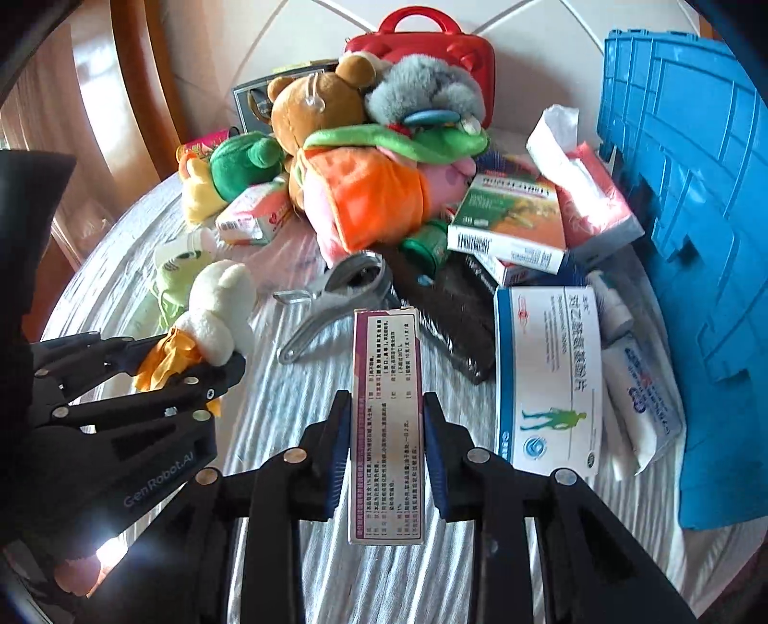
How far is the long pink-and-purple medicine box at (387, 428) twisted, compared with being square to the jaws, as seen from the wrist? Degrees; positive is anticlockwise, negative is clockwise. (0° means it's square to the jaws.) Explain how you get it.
Ends: upper (391, 308); lower (383, 546)
Axis, lower to upper (right, down, forward): [0.03, -0.90, 0.44]
Fingers: [0.00, -0.21, 0.98]
Result: -2
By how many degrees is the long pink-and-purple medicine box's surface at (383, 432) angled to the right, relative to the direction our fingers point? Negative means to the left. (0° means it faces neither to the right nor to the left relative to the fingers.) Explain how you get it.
Normal (right, down, forward): [-0.12, -0.45, -0.89]
Fingers: [0.00, -0.21, 0.98]
Result: -9
